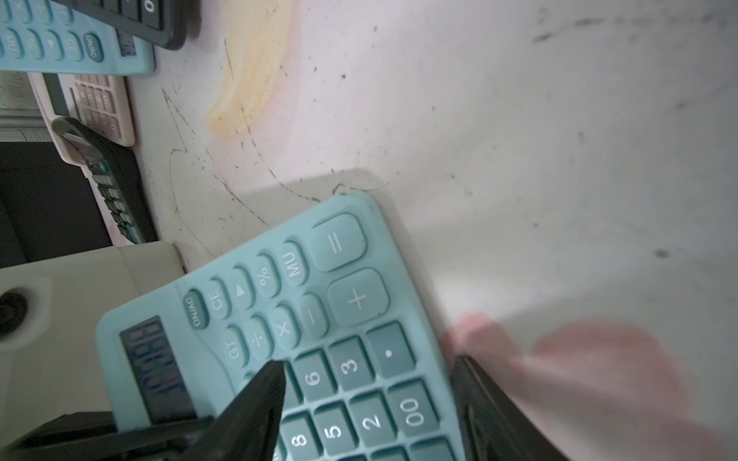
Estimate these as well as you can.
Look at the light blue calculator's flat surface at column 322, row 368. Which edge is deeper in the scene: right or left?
Left
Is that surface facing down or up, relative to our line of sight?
Down
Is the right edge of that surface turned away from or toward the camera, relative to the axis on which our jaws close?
Toward
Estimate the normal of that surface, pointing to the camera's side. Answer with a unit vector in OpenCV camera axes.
x=-0.23, y=0.08, z=-0.97
